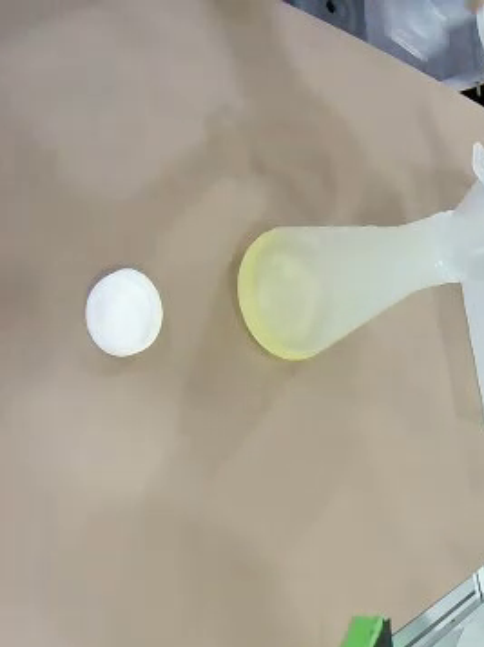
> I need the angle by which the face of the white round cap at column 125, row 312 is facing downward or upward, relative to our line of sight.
11° up
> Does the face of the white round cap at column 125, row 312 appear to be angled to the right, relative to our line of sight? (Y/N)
Y
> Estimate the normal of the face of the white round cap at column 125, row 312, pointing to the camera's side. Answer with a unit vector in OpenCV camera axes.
x=0.62, y=-0.15, z=-0.77
